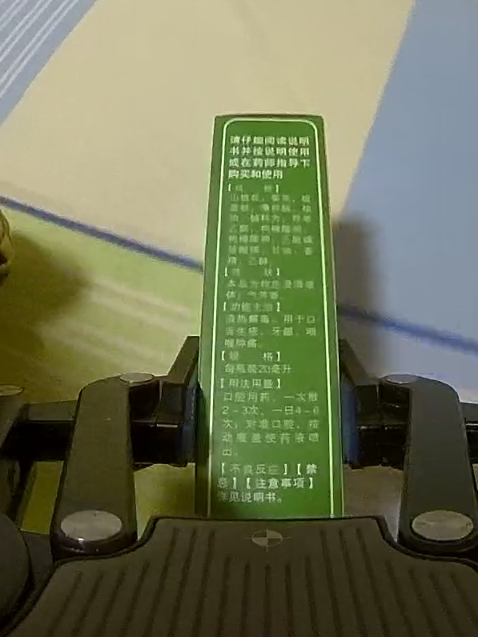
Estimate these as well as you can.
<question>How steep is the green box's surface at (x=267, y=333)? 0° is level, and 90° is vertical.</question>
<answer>4 deg.</answer>
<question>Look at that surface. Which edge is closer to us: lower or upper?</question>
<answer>Lower.</answer>
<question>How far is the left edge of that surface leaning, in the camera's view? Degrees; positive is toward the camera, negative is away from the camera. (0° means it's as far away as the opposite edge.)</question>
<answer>0</answer>
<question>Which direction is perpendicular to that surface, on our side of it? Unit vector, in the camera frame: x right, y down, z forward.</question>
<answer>(-0.05, -0.39, -0.92)</answer>
